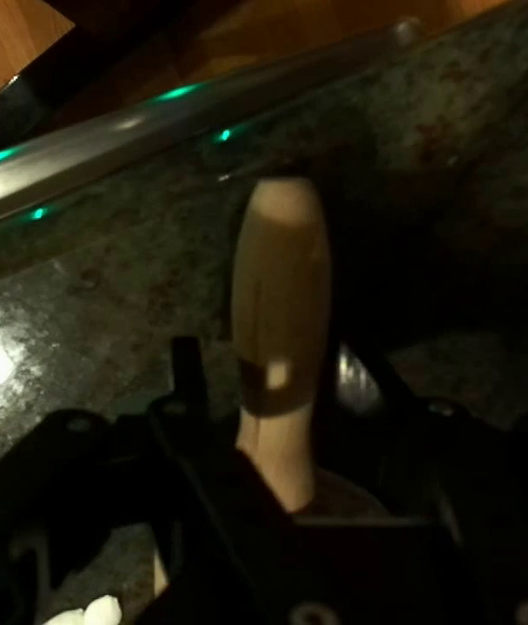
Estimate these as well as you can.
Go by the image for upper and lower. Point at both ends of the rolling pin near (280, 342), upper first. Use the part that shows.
(286, 178) and (273, 510)
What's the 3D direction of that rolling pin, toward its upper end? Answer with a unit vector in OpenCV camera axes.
[0.03, -0.99, -0.17]
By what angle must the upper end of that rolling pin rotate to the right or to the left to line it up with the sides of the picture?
Turn it 2° to the left.
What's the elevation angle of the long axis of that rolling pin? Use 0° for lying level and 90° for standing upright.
5°.
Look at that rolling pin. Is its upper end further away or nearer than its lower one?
Nearer.
